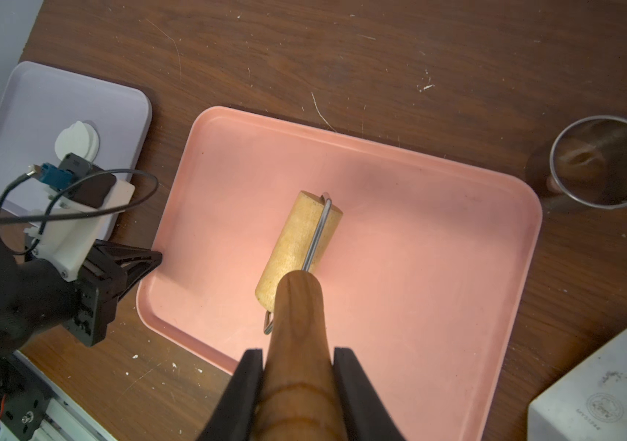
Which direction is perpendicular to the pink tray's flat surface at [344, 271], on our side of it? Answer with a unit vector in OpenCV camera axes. (-0.11, -0.16, -0.98)
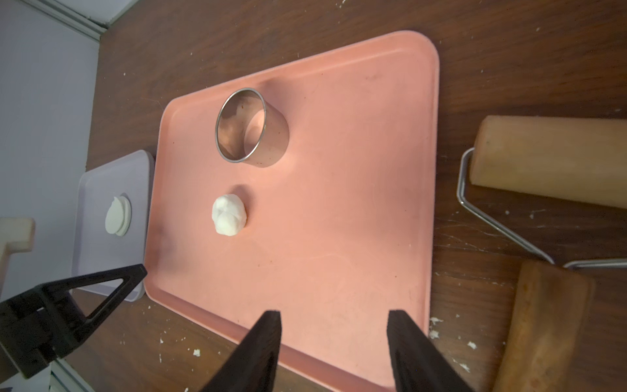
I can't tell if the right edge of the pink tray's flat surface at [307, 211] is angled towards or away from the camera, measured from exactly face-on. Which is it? Towards.
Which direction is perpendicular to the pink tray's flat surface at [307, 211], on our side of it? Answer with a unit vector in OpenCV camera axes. (-0.50, -0.12, -0.86)
